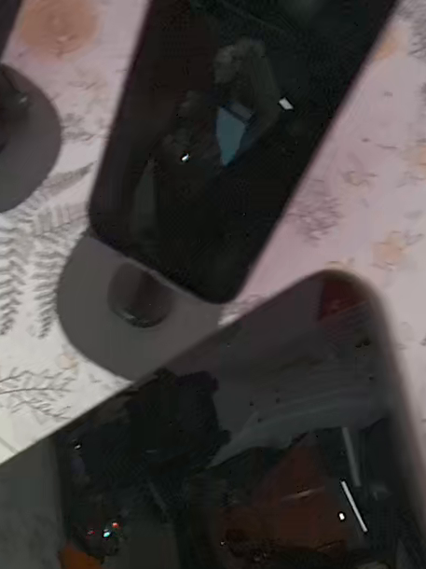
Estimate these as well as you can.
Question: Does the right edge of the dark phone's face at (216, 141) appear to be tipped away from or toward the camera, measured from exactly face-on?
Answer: Toward the camera.

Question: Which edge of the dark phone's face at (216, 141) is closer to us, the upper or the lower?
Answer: The upper edge.

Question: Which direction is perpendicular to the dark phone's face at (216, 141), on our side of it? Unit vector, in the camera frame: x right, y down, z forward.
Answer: [-0.23, 0.42, -0.88]

